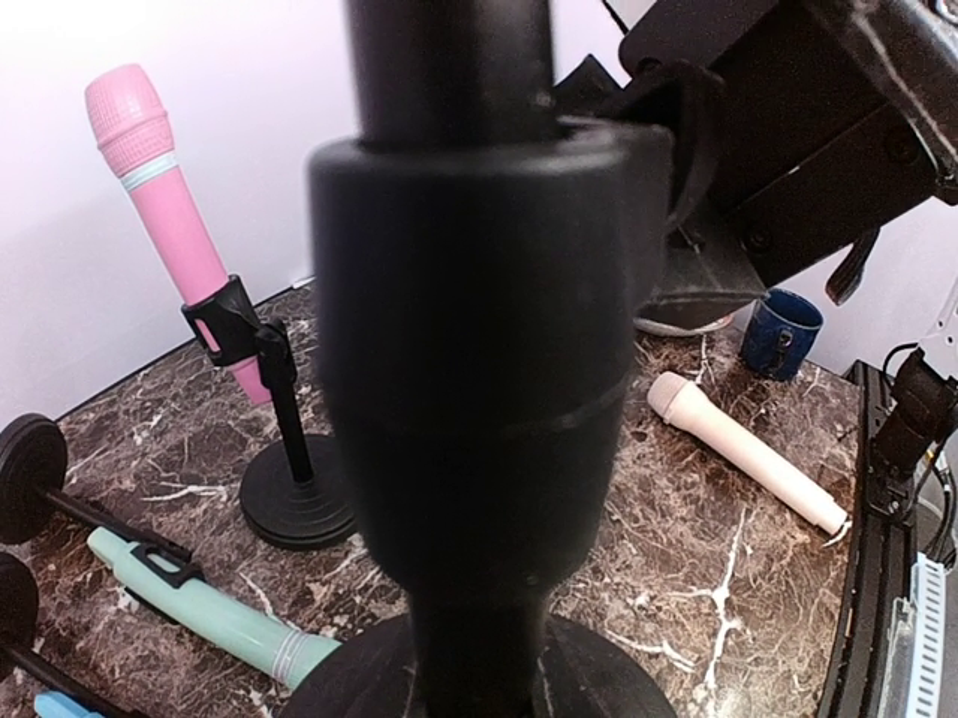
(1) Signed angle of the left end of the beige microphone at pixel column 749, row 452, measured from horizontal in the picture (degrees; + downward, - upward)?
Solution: -37
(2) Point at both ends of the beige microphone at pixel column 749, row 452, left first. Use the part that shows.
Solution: column 653, row 383 and column 843, row 525
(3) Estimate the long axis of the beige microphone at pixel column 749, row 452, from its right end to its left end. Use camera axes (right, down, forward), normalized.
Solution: x=-0.67, y=-0.54, z=0.51
